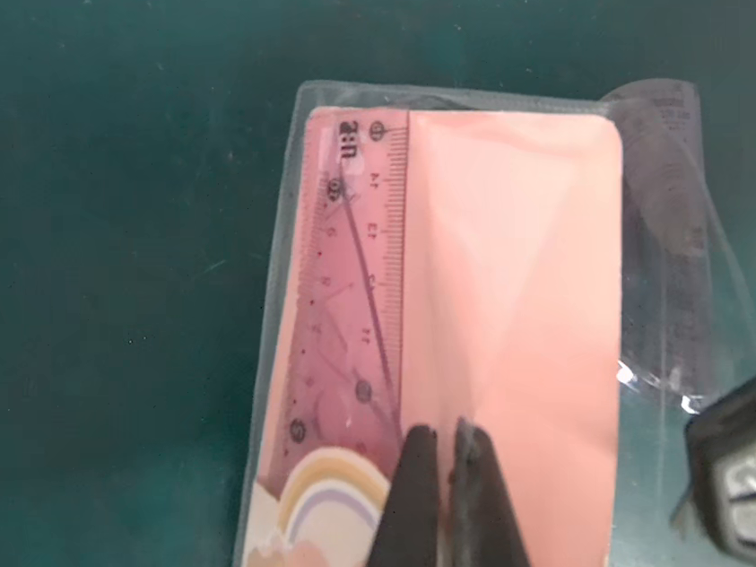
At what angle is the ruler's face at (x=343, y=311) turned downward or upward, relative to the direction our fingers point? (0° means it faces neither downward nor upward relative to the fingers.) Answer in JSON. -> {"direction": "up", "degrees": 43}
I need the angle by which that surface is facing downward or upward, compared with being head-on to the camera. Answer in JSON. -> {"direction": "up", "degrees": 1}
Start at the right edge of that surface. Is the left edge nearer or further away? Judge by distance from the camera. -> further away
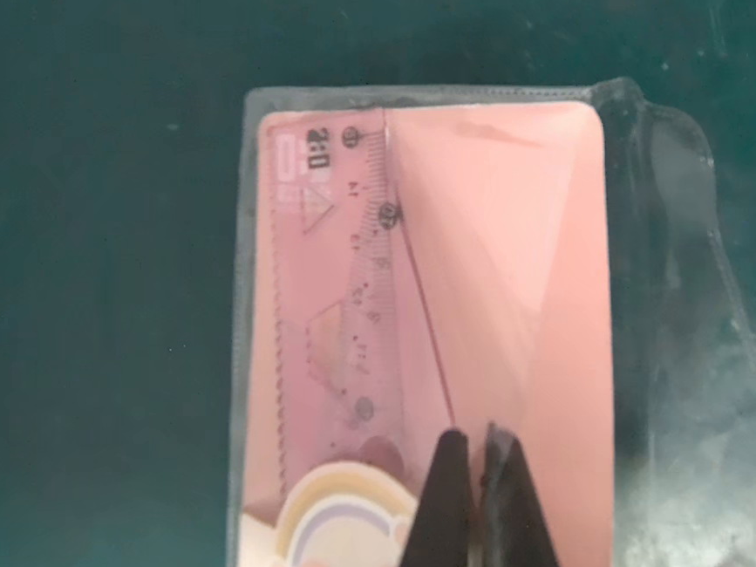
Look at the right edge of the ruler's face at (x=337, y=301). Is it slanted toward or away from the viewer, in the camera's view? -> toward
